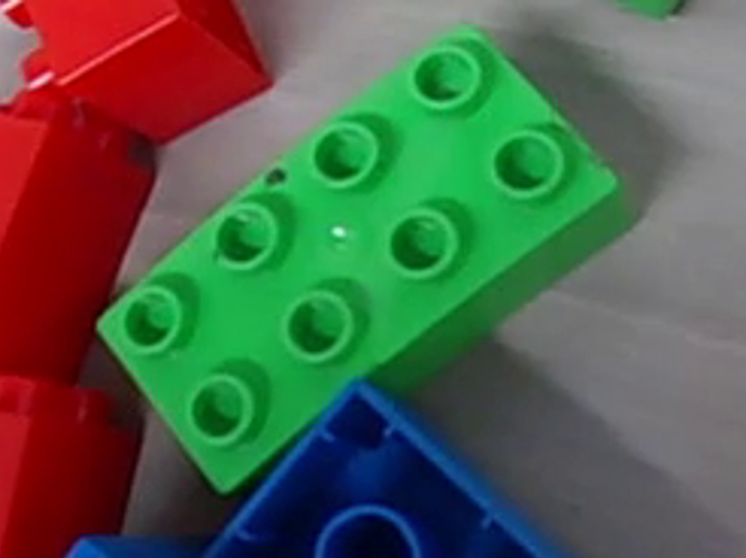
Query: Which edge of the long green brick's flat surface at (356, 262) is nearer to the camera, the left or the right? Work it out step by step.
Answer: Normal (right, down, forward): [-0.28, -0.19, -0.94]
Result: The right edge
